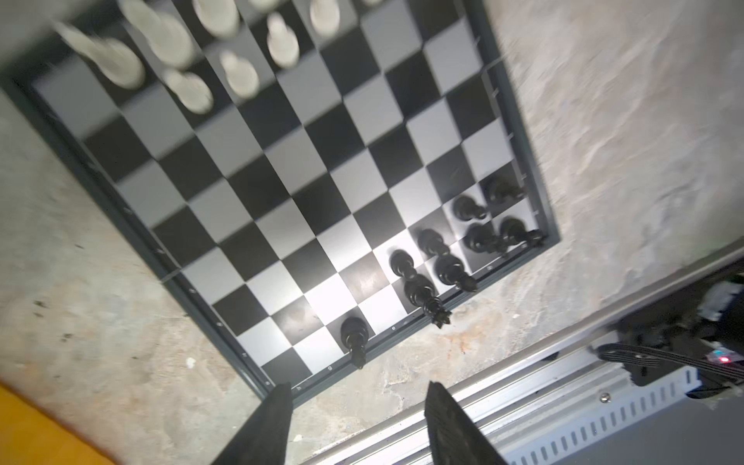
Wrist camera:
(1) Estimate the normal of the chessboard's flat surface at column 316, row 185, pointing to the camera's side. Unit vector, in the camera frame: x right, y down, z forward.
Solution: [0.16, 0.19, -0.97]
